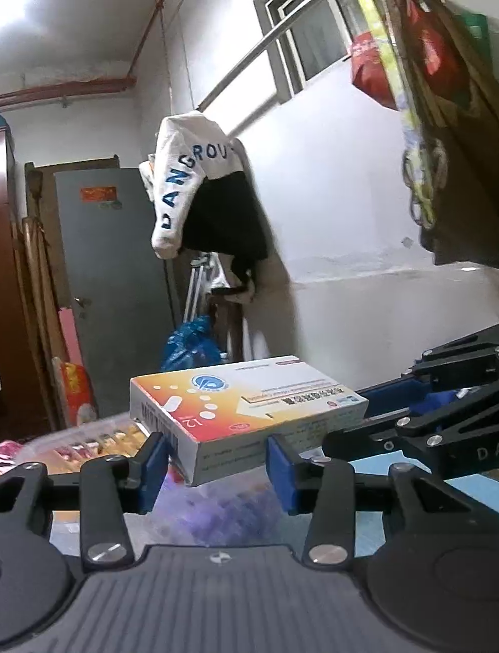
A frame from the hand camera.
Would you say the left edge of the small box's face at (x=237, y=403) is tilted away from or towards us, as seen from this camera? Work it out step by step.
Normal (right, down, forward): [0.16, -0.93, -0.32]
Result: Towards
